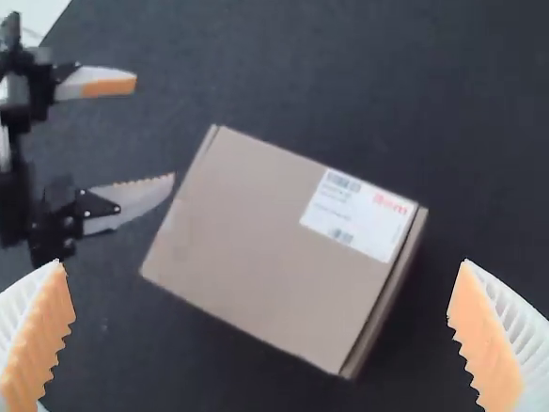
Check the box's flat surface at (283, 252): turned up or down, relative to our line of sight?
Up.
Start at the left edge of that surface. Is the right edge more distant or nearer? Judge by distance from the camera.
Nearer.
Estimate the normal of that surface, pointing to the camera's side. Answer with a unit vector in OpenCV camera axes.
(-0.28, -0.27, -0.92)
